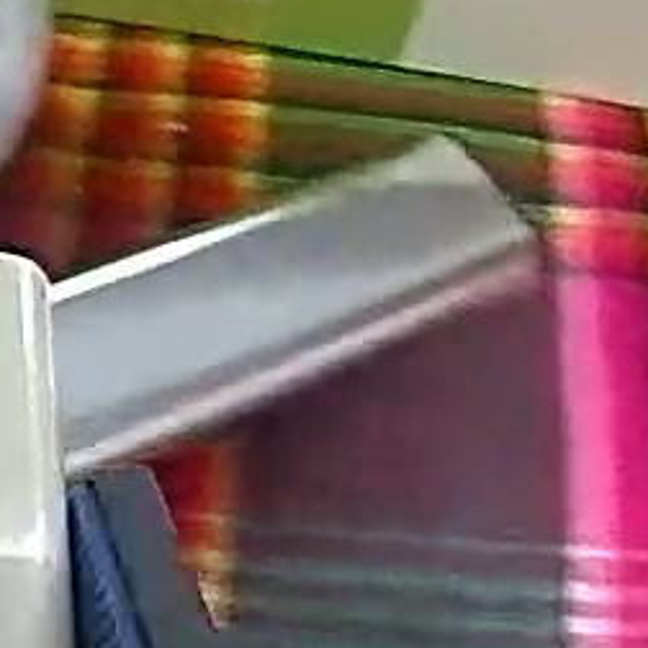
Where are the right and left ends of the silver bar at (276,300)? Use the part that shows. (510,183) and (39,412)
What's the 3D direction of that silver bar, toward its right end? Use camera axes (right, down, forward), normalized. x=0.79, y=-0.39, z=0.46
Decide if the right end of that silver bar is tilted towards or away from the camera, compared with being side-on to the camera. away from the camera
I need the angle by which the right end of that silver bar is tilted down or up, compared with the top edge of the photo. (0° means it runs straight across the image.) up by 26 degrees
